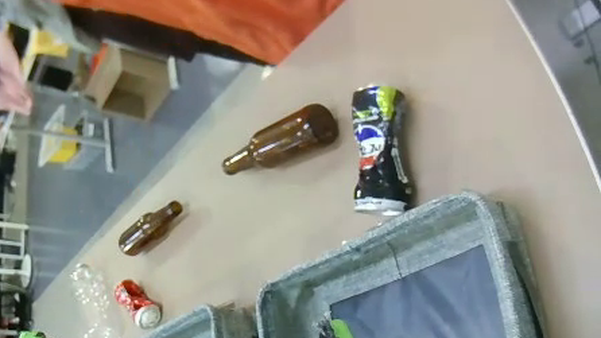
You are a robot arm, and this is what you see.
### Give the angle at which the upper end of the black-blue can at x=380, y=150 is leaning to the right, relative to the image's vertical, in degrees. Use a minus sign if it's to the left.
-4

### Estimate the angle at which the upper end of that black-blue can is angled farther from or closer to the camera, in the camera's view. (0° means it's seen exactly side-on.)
12° farther

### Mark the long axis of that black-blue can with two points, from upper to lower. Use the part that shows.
x=375, y=87 and x=382, y=213

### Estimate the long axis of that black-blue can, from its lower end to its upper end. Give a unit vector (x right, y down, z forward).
[-0.02, -0.98, 0.18]

